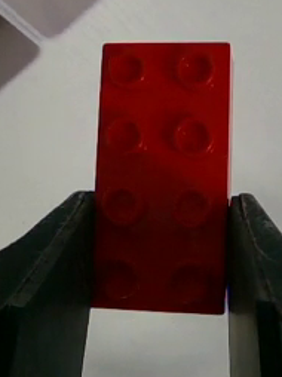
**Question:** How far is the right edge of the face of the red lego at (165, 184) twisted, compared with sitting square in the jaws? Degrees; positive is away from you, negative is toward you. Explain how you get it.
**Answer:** Normal (right, down, forward): [-0.08, 0.00, -1.00]
Line between the fingertips: [1.00, 0.01, -0.06]
Result: -1

